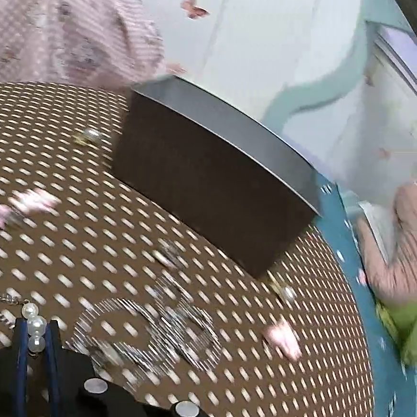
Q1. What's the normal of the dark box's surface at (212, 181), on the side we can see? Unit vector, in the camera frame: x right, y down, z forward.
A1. [-0.27, 0.45, -0.85]

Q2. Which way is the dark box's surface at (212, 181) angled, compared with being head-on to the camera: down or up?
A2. Down.

